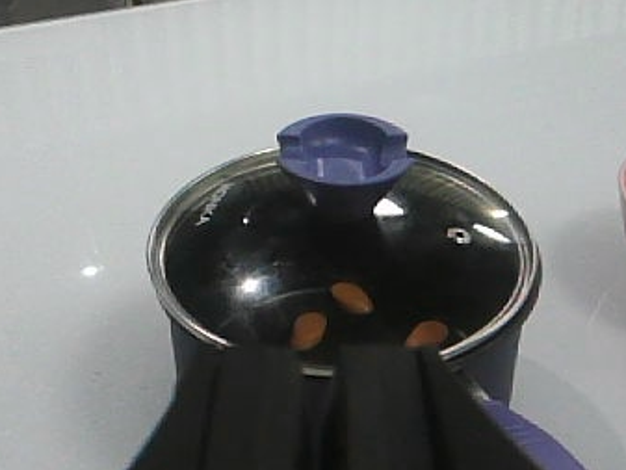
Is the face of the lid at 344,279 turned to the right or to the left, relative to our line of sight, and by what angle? 2 deg to the right
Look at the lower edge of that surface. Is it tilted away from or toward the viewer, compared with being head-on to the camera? toward the viewer
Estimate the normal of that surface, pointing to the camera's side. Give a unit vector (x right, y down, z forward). [0.01, -0.72, -0.69]
